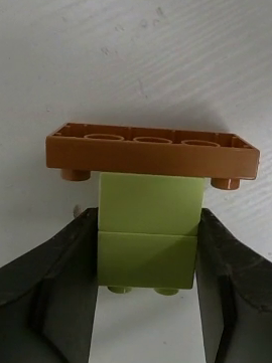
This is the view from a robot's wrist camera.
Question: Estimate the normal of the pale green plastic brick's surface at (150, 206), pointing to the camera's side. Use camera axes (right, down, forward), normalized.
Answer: [-0.06, 0.19, -0.98]

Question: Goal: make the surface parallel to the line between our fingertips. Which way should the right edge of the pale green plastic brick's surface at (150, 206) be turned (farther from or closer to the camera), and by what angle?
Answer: 0°

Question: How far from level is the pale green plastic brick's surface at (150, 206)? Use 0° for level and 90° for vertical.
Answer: 7°

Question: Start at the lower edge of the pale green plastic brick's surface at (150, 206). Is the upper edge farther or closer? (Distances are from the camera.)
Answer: closer

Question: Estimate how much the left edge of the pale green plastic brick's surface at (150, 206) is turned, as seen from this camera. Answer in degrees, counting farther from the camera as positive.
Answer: 2

